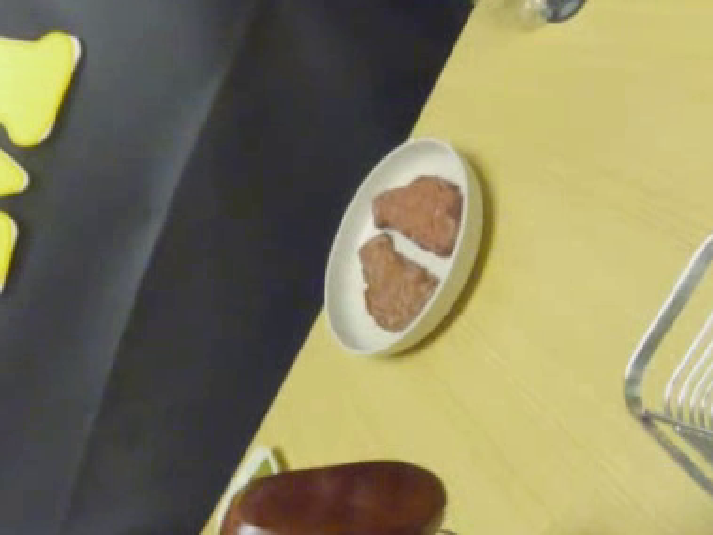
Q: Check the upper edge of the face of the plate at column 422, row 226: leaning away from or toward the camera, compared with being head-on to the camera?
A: away
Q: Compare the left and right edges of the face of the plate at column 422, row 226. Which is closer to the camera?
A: the right edge
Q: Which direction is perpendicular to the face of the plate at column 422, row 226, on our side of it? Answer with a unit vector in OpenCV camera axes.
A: [-0.83, -0.28, -0.48]
